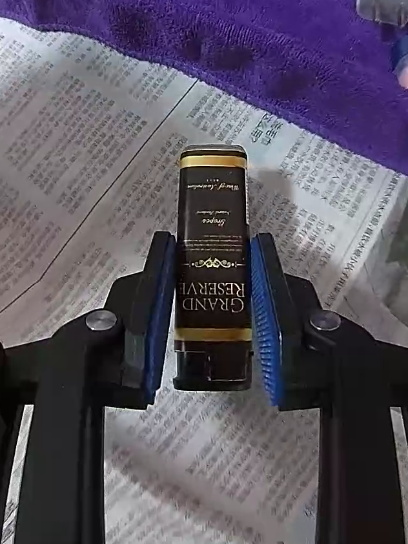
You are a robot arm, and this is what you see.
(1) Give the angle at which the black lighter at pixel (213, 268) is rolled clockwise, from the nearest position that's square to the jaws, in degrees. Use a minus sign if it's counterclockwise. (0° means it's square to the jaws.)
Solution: 1
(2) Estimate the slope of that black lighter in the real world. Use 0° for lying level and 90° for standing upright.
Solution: 3°.
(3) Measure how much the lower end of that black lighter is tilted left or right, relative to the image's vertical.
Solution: Left by 1°.
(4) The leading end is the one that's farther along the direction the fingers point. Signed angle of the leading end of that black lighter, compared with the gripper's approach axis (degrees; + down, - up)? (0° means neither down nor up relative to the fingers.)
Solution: -46
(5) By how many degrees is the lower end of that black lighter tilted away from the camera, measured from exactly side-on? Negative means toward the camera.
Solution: -12
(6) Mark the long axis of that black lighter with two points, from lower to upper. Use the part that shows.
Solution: (211, 391) and (214, 144)
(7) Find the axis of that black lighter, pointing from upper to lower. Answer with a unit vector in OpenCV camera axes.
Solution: (-0.02, 0.98, -0.18)
